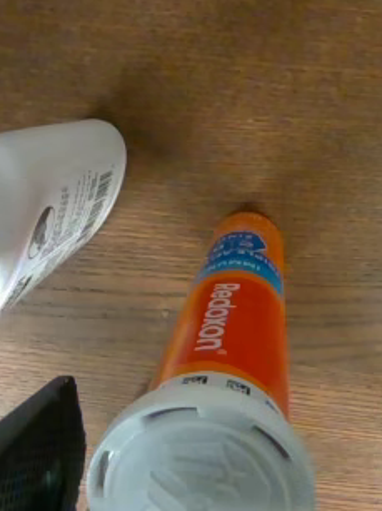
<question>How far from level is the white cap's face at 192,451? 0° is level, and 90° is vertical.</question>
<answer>3 degrees.</answer>
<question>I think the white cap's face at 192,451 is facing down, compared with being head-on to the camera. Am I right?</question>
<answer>Yep.</answer>
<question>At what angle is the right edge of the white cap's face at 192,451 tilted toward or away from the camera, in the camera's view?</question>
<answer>Toward by 12 degrees.</answer>
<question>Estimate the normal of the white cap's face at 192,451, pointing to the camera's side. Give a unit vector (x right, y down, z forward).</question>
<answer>x=-0.18, y=0.23, z=-0.96</answer>
